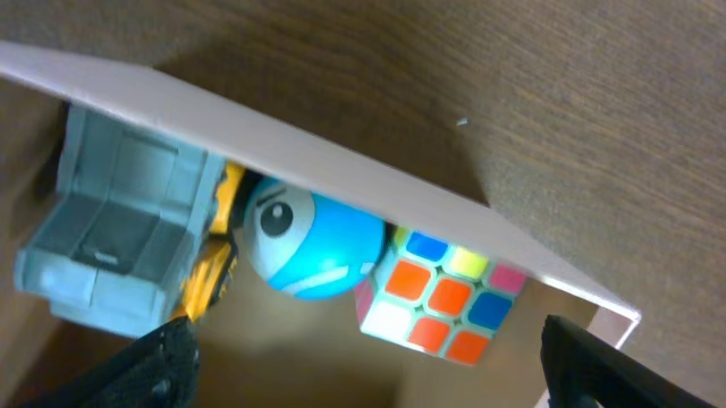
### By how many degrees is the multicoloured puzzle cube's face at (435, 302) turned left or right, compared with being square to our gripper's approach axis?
right by 5°

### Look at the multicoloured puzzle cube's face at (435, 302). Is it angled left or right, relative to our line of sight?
right

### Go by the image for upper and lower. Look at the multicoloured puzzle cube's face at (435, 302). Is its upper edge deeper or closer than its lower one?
closer

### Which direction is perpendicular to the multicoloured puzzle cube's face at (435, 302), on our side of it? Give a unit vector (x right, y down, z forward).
x=0.09, y=0.30, z=-0.95

